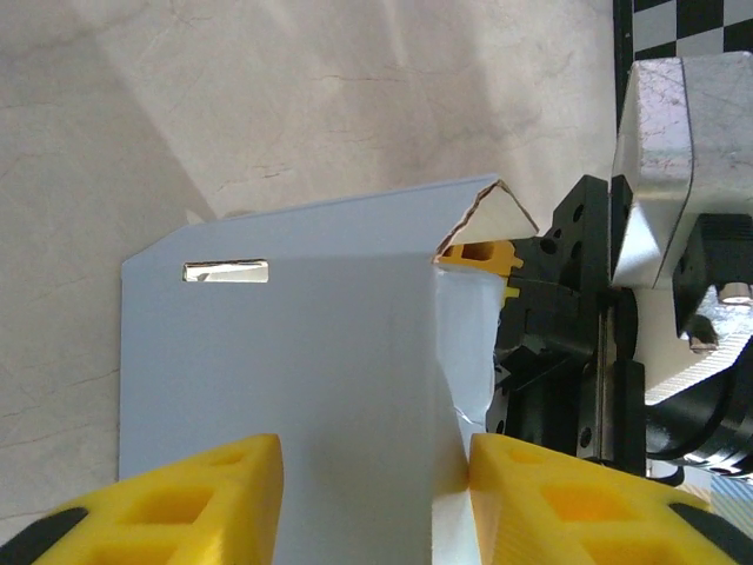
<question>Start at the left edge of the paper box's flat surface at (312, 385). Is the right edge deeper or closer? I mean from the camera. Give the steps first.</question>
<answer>Normal (right, down, forward): x=-0.60, y=-0.10, z=-0.79
Result: closer</answer>
